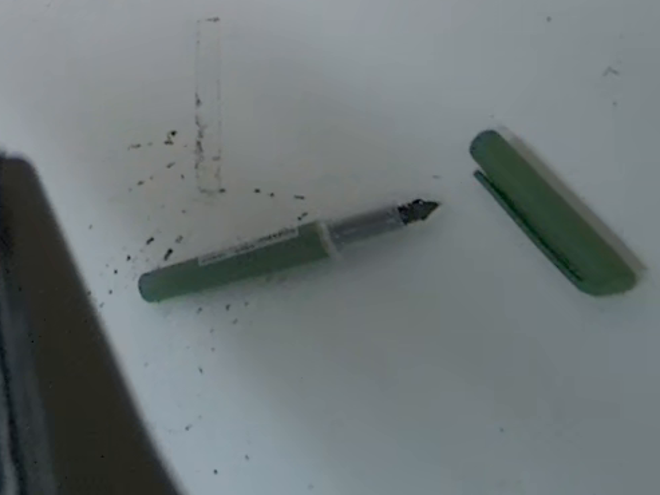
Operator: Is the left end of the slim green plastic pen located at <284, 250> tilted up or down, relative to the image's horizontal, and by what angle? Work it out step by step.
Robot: Ends: left <139, 292>; right <438, 204>
Result: 16 degrees down.
